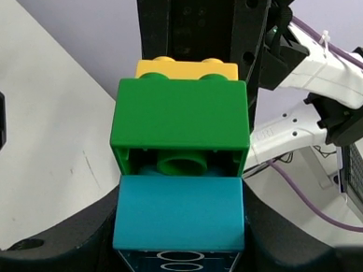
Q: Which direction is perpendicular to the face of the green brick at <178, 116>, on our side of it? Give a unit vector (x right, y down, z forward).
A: x=-0.02, y=-0.49, z=-0.87
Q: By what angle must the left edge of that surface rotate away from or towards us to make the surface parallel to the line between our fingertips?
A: turn it 2 degrees away from us
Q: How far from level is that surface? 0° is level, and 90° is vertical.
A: 58 degrees
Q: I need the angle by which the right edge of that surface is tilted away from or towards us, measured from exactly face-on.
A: 1 degree towards
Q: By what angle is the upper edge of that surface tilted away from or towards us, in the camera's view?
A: 33 degrees away
